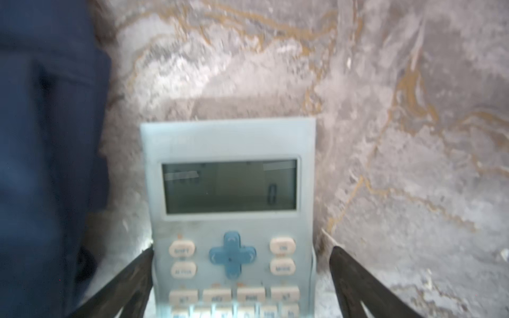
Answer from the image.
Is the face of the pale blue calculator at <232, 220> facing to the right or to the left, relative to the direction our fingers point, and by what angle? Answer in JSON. {"direction": "none", "degrees": 0}
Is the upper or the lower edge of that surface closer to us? The upper edge
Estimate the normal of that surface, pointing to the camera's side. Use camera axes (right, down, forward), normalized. [0.08, 0.13, -0.99]
